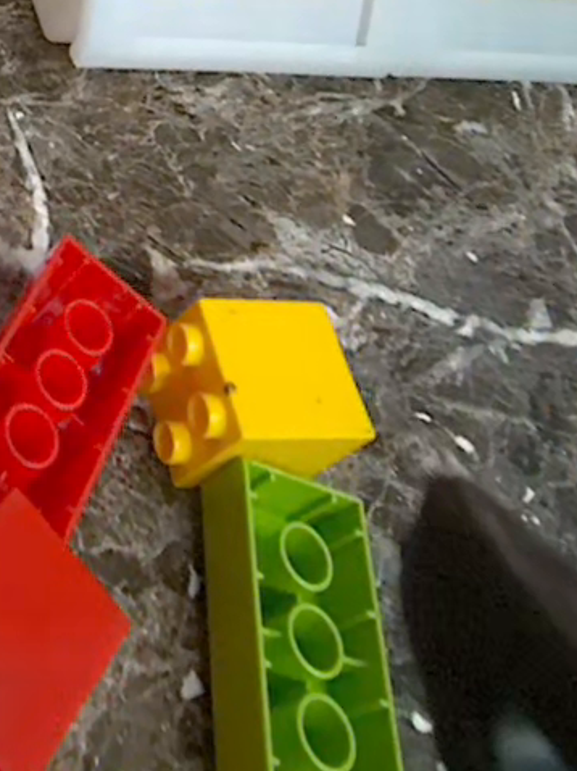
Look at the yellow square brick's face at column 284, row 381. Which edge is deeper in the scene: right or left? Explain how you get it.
Normal (right, down, forward): [0.58, -0.39, -0.72]
Result: right
